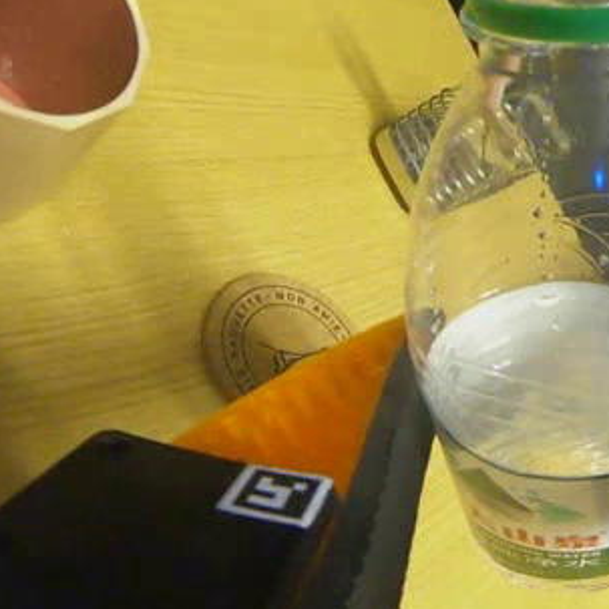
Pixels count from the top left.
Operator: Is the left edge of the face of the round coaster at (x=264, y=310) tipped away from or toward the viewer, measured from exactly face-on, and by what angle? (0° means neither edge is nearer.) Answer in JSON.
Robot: {"direction": "toward", "degrees": 30}
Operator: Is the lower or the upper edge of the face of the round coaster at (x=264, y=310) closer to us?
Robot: The lower edge
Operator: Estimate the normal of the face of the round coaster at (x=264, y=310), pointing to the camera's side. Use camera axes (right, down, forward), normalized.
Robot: (0.51, -0.39, -0.77)
